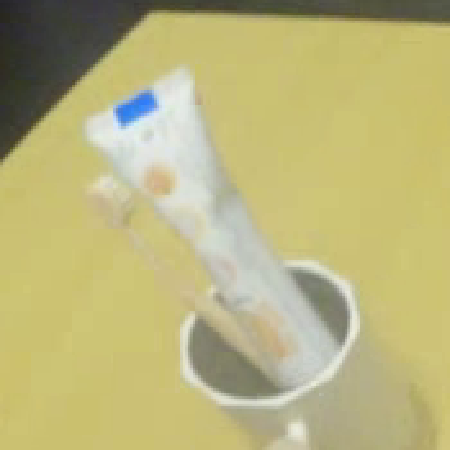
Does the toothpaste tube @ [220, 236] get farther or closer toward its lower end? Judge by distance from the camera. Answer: farther
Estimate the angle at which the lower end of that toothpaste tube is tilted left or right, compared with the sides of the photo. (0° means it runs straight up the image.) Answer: right by 34°
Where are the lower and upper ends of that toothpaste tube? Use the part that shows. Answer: [321, 374] and [130, 93]
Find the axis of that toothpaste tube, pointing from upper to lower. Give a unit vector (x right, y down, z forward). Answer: (0.47, 0.79, 0.40)
